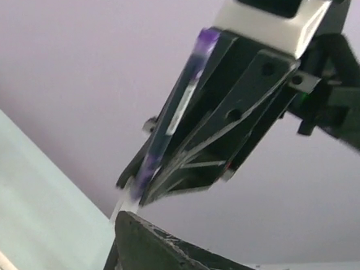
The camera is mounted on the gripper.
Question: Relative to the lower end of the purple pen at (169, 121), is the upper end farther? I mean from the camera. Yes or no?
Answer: No

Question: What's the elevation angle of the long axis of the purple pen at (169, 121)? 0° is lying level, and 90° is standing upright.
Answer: 62°

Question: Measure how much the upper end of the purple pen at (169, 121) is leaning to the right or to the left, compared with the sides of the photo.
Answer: 25° right

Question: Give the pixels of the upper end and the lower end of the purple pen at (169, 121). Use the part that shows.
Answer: (212, 28) and (132, 201)

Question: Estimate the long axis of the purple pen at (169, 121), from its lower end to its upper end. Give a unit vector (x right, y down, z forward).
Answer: (0.37, -0.84, -0.39)

